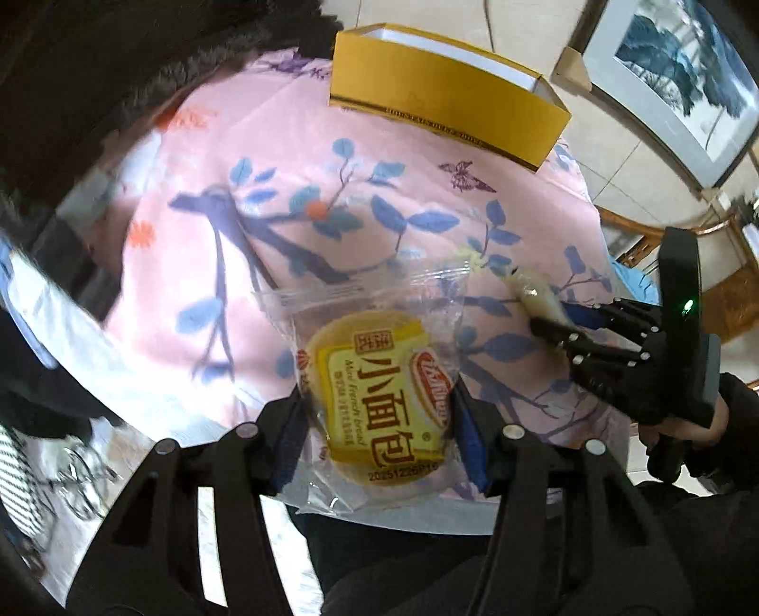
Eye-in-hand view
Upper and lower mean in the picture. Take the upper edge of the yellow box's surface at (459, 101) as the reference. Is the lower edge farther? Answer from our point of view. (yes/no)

Yes.

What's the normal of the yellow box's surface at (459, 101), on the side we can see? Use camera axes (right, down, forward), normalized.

[-0.30, 0.85, -0.43]

